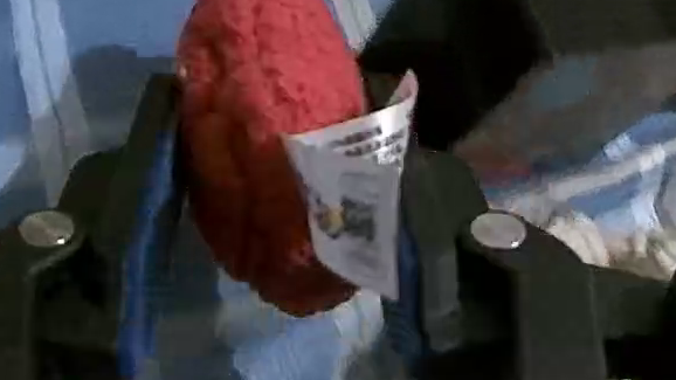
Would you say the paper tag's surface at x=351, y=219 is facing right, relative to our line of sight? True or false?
False.
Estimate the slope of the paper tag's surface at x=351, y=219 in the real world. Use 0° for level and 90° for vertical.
75°.
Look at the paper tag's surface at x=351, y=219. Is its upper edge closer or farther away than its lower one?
Closer.
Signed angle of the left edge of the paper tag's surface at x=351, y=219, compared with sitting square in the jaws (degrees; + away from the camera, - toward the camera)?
43
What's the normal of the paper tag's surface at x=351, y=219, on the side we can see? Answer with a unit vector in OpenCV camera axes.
(-0.61, 0.36, -0.71)
